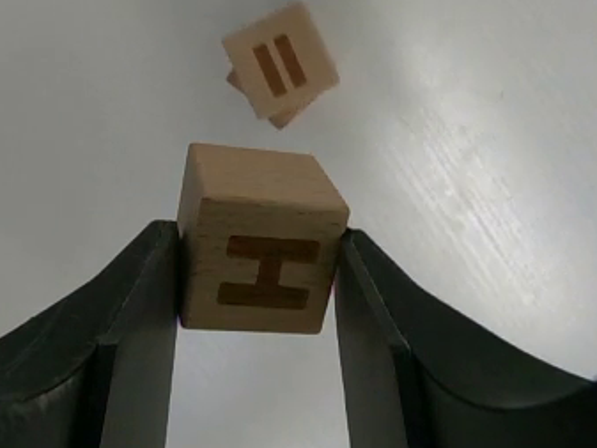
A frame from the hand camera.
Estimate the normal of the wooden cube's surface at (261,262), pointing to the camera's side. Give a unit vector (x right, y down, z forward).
(0.17, 0.50, -0.85)
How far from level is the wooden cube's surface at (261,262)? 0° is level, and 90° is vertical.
21 degrees
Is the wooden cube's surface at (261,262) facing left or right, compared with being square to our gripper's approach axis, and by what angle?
7 degrees right
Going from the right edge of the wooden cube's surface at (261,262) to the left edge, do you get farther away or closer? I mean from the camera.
closer
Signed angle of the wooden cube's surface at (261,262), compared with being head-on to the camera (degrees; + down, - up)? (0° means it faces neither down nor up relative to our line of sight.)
33
